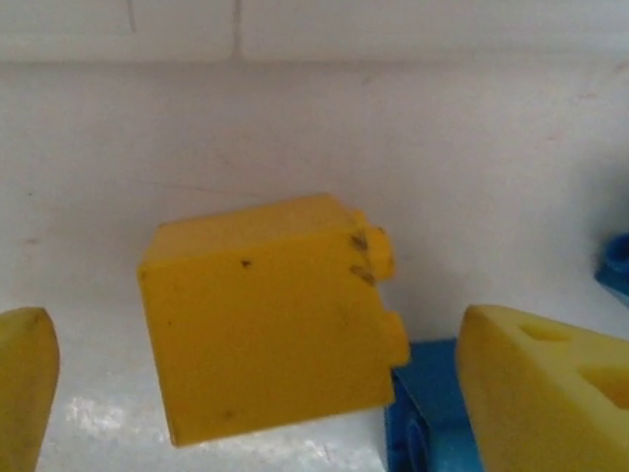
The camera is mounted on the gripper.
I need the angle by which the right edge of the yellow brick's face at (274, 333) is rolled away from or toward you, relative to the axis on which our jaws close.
Away by 2°.

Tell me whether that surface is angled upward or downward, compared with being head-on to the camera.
Down.

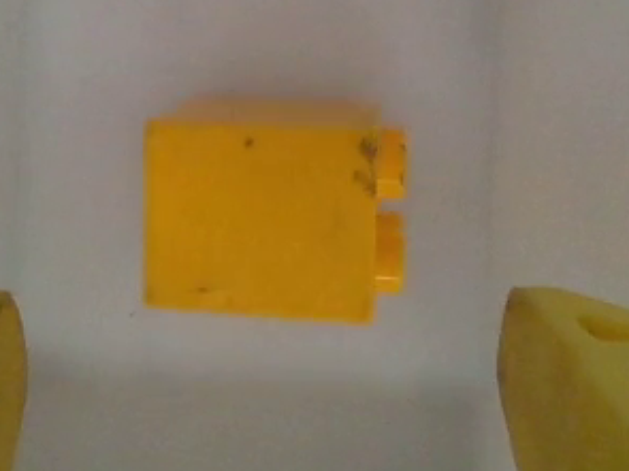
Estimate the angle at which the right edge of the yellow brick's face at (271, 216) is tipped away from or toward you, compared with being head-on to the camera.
Toward by 3°.

